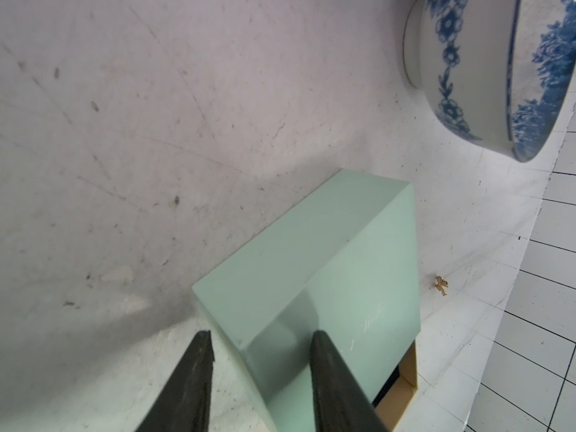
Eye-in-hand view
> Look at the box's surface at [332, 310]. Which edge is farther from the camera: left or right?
the right edge
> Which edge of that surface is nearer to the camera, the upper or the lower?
the upper edge
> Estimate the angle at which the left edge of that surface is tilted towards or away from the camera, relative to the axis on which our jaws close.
35 degrees towards the camera
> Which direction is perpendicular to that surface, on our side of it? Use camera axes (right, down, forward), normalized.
[0.68, 0.25, -0.69]
